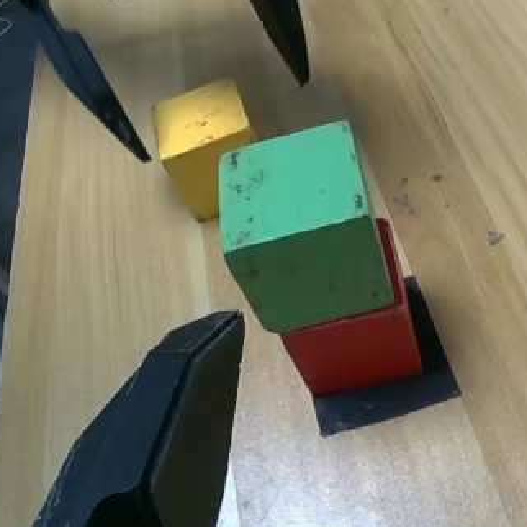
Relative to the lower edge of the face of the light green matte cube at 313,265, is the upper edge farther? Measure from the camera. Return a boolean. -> False
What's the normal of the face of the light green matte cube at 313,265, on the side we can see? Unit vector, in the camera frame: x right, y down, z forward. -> [0.07, 0.70, -0.71]
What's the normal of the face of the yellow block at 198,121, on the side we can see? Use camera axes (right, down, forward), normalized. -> [-0.30, -0.62, -0.73]
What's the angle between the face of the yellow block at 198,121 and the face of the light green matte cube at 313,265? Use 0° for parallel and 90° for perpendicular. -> 86°
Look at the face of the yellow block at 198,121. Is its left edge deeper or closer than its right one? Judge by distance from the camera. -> Deeper
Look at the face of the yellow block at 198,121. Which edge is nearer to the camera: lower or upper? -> The lower edge
